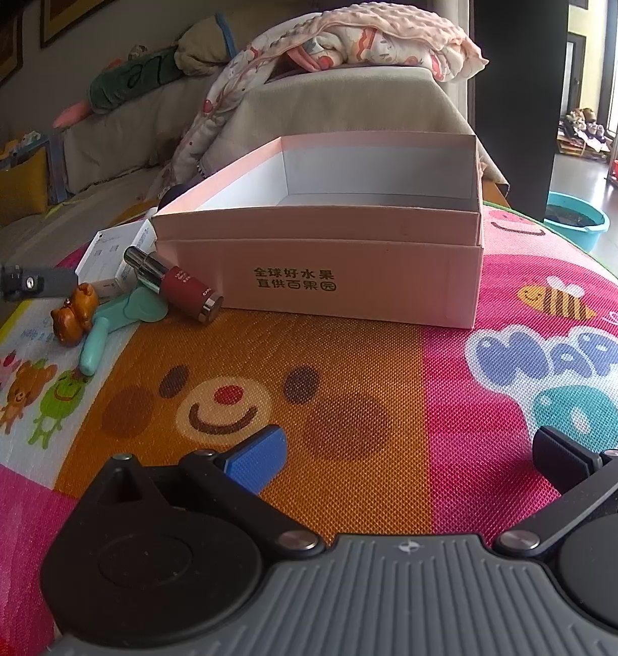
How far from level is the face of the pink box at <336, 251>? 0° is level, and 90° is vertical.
87°.

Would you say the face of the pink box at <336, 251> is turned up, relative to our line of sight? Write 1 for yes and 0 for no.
0

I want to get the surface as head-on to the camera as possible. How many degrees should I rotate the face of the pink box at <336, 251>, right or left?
Turn it 20° right.

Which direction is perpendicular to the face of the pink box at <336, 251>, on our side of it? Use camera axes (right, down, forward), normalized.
(-0.35, 0.60, -0.72)

